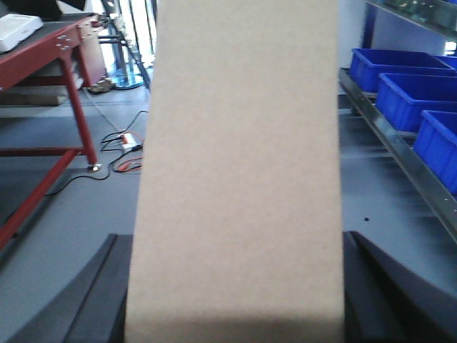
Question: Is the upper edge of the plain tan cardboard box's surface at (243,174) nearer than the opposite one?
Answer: nope

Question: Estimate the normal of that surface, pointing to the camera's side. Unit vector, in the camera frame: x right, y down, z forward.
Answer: x=-0.01, y=-0.24, z=-0.97

